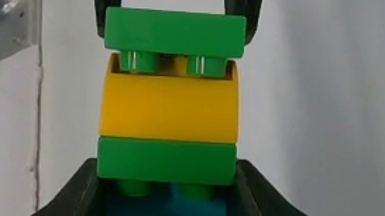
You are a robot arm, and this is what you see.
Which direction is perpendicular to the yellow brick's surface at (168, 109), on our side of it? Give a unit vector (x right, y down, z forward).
x=0.04, y=-0.09, z=-0.99
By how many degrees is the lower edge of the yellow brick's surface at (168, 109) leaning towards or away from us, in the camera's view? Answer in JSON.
{"direction": "towards", "degrees": 5}
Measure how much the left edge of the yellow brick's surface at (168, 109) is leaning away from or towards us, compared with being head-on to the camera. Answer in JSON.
{"direction": "none", "degrees": 0}
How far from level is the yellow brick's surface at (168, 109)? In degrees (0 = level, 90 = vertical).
36 deg
